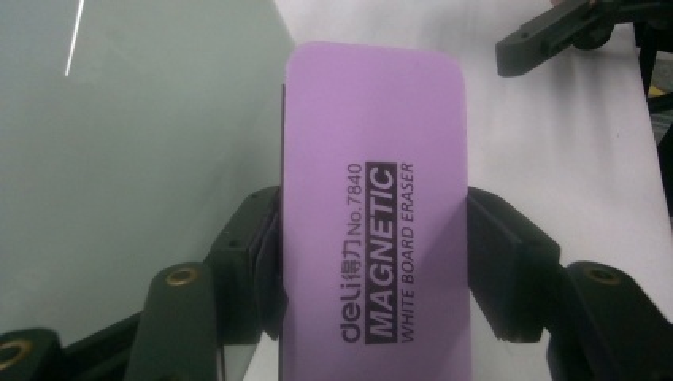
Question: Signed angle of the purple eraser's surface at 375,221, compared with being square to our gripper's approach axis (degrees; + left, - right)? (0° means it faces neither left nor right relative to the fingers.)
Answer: -10

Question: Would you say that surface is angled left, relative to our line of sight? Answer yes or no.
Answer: No.

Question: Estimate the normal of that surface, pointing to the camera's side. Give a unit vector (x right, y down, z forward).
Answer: [0.16, -0.10, -0.98]

